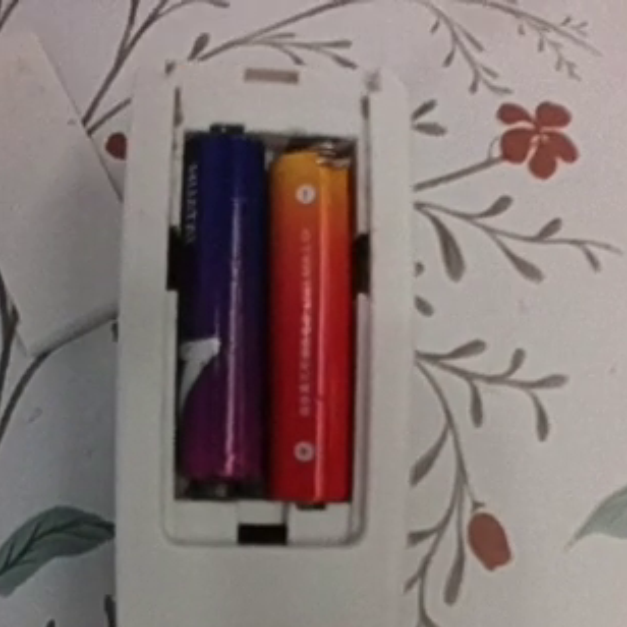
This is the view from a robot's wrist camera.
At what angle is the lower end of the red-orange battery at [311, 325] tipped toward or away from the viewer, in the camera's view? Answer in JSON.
{"direction": "toward", "degrees": 9}
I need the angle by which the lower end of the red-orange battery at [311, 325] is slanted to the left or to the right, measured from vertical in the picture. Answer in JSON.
{"direction": "none", "degrees": 0}
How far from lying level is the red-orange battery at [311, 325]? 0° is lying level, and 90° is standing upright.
3°
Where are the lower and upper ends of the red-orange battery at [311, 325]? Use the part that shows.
[310, 506] and [309, 145]
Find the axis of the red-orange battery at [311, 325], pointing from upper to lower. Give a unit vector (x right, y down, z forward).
x=0.00, y=0.99, z=-0.17
